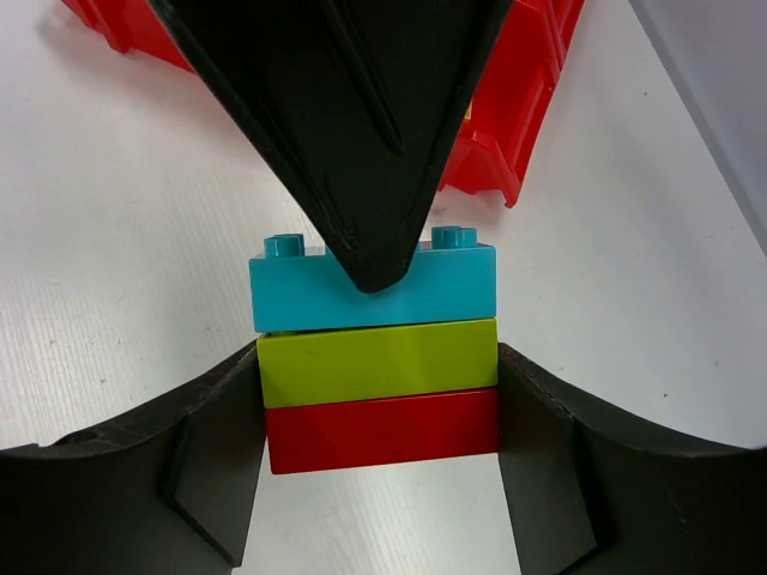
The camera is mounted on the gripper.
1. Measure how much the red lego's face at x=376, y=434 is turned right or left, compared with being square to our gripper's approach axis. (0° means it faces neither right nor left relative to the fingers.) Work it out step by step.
Normal (right, down, forward): [0.08, 0.18, -0.98]
Fingers: [0.00, -0.76, 0.65]
Result: 7° right
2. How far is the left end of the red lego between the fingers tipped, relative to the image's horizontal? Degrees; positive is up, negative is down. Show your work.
Ends: left x=266, y=444; right x=502, y=420
Result: -6
